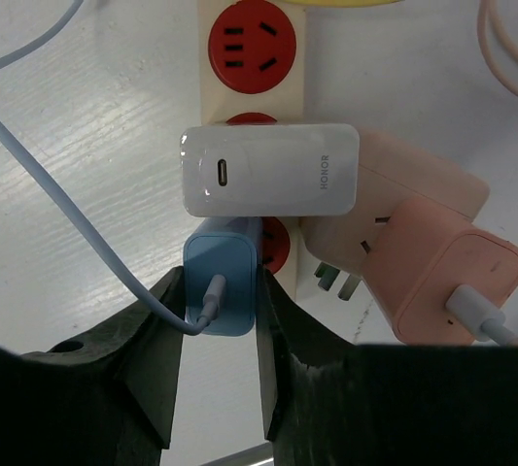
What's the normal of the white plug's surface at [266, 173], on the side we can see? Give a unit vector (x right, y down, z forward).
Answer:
(0.00, 0.27, -0.96)
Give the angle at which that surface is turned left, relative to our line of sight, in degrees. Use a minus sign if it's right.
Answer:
-1
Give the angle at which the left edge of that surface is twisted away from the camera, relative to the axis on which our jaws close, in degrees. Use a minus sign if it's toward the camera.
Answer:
3
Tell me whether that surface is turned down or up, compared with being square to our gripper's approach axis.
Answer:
Up
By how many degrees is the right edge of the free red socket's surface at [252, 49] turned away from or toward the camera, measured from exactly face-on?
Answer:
2 degrees away from the camera
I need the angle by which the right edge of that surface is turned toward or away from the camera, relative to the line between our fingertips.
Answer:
0 degrees
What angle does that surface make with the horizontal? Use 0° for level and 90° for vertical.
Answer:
2 degrees
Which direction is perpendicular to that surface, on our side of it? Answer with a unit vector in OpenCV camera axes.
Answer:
(0.05, 0.34, -0.94)
